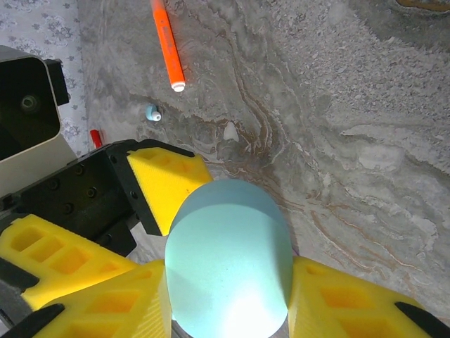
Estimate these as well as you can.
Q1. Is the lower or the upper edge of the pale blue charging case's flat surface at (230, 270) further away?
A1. The lower edge.

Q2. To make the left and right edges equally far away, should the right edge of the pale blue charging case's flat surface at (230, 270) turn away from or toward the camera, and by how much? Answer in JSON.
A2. {"turn": "away", "degrees": 2}

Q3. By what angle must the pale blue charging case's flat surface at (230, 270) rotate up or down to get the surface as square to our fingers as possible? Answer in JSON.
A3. {"turn": "down", "degrees": 17}

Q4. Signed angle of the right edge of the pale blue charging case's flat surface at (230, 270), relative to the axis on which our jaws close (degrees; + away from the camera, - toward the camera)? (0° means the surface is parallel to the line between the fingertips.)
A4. -2

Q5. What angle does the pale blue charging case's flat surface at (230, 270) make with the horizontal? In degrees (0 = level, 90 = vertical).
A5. 48 degrees.

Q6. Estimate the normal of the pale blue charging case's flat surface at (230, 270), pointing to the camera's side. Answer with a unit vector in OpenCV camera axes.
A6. x=-0.04, y=0.15, z=-0.99

